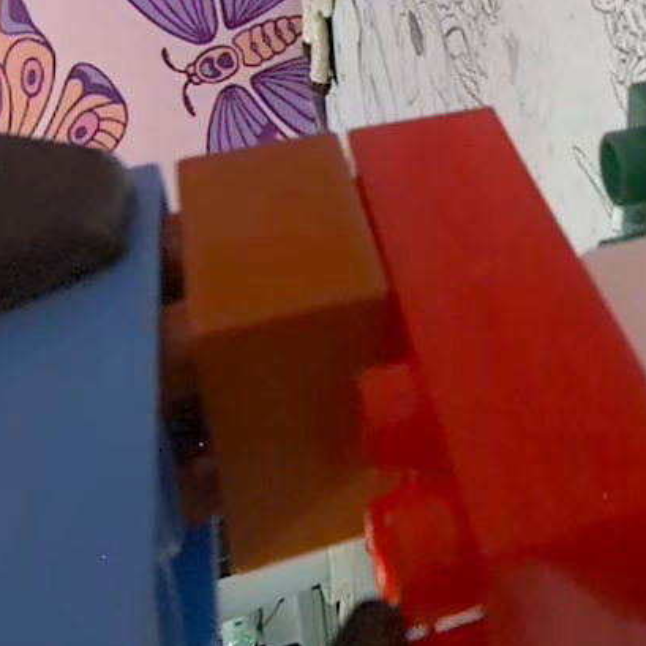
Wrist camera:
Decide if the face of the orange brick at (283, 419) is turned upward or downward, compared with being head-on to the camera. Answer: Down
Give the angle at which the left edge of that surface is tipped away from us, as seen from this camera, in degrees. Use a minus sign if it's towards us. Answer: -6
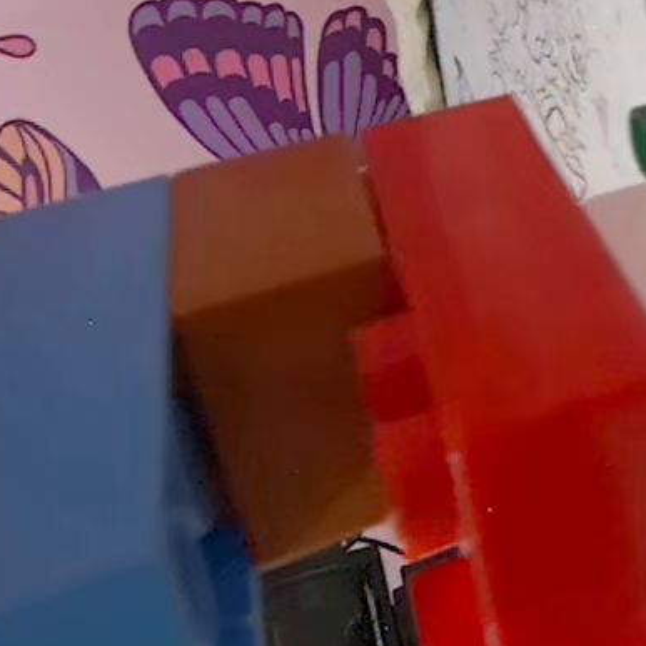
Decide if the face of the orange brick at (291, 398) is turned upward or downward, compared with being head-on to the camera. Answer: Down
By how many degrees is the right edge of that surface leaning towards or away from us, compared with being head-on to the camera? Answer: 3 deg away
